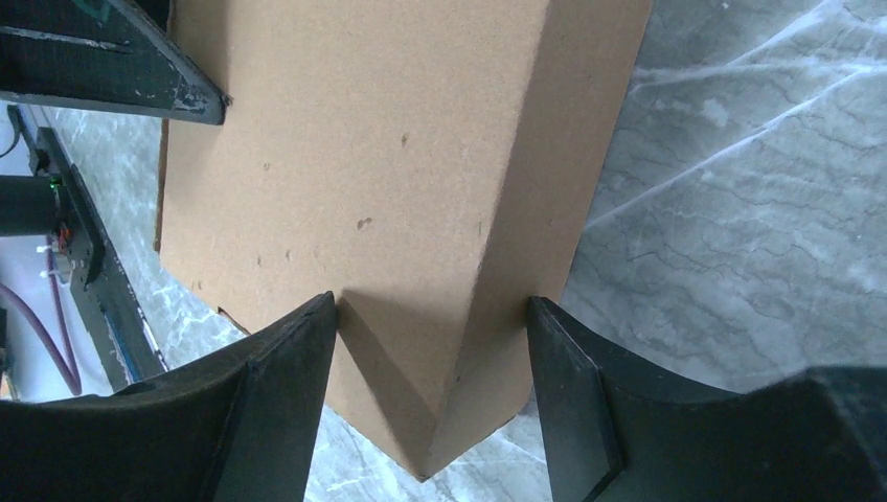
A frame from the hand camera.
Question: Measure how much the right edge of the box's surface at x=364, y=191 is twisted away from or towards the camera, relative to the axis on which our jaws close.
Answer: towards the camera by 35°

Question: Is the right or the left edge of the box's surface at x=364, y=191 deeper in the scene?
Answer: the left edge

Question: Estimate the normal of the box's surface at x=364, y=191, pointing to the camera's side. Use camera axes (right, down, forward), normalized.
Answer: x=-0.60, y=0.05, z=-0.80

